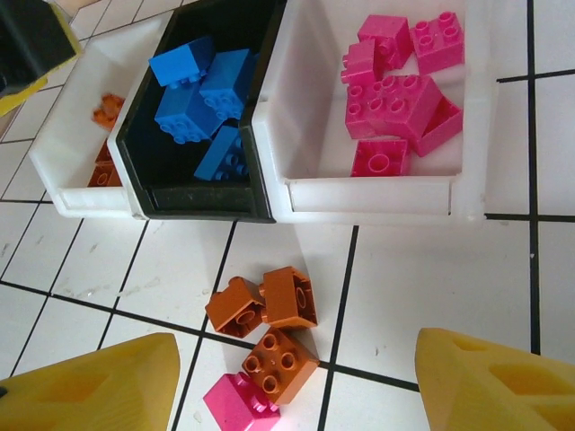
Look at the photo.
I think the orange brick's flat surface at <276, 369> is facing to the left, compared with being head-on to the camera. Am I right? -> Yes.
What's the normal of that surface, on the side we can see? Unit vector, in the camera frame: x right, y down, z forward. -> x=-0.37, y=-0.39, z=-0.84
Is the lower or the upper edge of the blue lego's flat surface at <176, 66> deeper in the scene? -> Lower.
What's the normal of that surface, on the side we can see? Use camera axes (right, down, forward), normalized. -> x=0.02, y=0.55, z=-0.83
